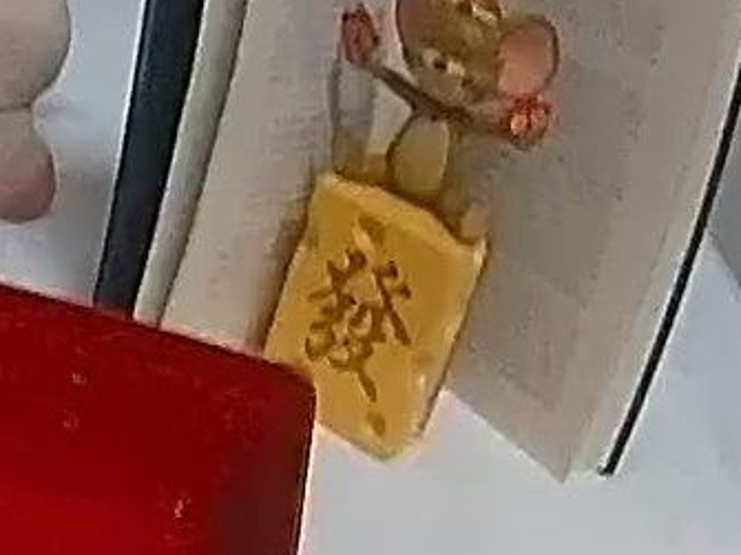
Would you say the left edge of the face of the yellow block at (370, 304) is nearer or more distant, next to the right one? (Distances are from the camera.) more distant
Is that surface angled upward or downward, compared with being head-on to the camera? down
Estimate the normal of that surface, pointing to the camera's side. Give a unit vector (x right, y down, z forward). (-0.36, 0.20, -0.91)
